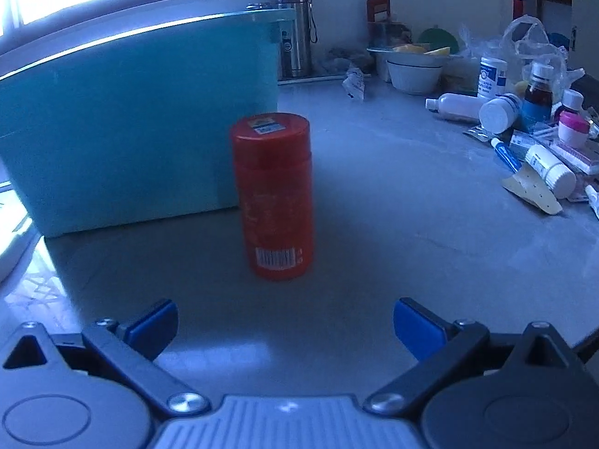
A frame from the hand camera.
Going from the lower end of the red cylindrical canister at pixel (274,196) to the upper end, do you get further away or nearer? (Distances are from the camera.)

Nearer

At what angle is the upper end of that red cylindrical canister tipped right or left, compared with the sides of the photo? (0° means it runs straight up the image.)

4 degrees left

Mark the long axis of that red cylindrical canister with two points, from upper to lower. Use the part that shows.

(269,112) and (280,280)

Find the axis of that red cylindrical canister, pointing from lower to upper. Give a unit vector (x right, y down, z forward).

(-0.02, -0.83, -0.56)

